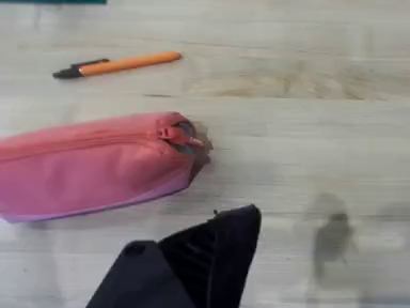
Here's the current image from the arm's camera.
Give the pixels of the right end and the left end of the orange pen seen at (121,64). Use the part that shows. (181,56) and (53,74)
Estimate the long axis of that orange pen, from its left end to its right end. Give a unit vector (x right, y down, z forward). x=0.94, y=-0.16, z=-0.30
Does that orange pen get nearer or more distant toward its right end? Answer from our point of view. nearer
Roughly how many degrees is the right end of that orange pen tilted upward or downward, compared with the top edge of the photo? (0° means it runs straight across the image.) 8° upward
